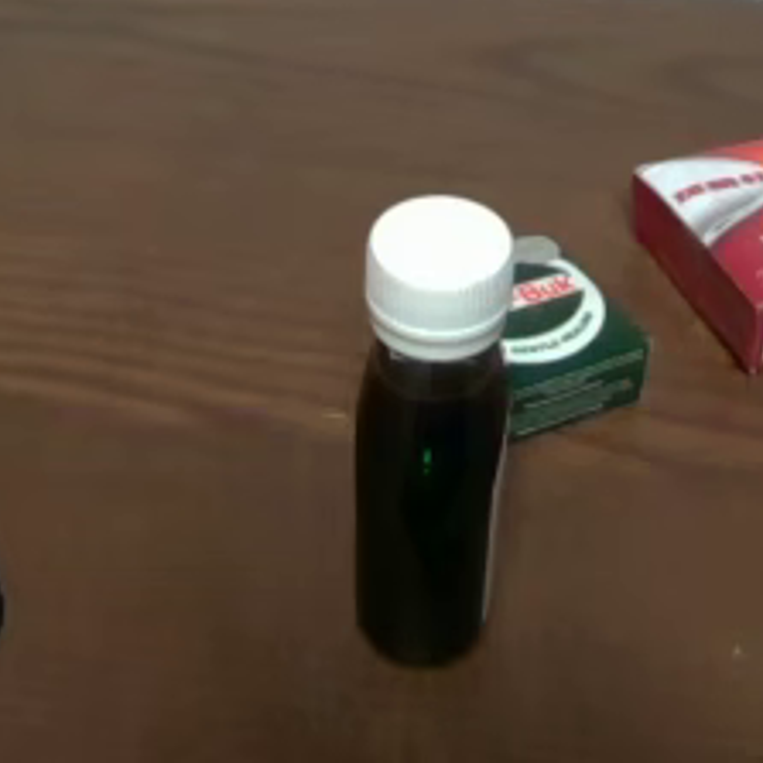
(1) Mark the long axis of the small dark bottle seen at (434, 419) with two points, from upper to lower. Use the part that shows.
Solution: (445, 196) and (421, 662)
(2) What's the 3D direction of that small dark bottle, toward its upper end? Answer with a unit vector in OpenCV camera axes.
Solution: x=0.02, y=-0.81, z=-0.59
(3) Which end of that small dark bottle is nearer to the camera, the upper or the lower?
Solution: the upper end
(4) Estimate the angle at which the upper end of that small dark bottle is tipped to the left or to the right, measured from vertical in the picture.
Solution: 3° to the right
